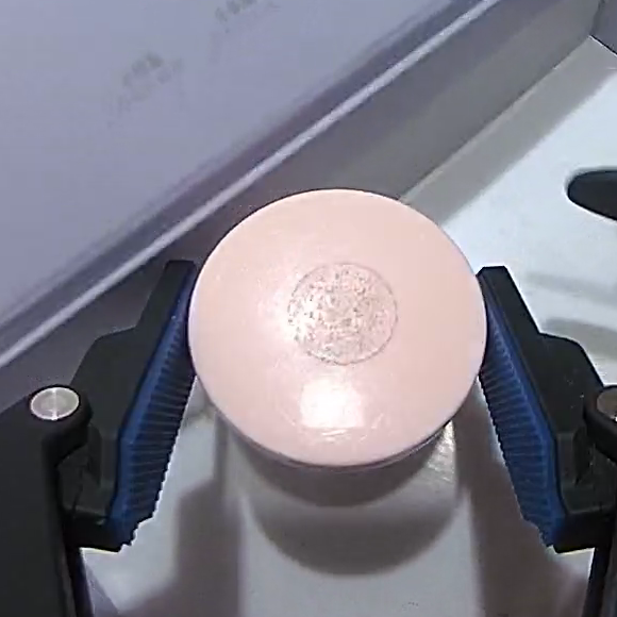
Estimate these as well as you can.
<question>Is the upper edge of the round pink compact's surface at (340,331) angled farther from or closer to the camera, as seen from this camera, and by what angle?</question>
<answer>farther by 18°</answer>
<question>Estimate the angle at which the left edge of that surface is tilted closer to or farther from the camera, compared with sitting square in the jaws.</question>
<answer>0°</answer>
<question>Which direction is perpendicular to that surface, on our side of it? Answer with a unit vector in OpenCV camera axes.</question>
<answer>(-0.02, -0.35, -0.94)</answer>
